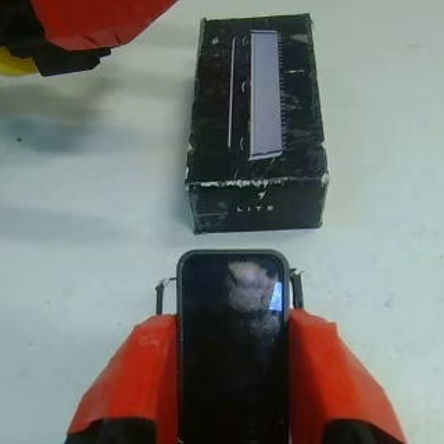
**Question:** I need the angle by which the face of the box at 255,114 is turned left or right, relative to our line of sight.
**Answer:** left by 5°

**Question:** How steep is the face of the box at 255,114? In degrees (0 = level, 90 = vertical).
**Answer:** 0°

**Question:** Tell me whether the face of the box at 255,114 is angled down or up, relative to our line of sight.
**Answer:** up

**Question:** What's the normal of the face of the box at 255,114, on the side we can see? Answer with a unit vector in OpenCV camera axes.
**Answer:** [-0.11, -0.67, -0.73]

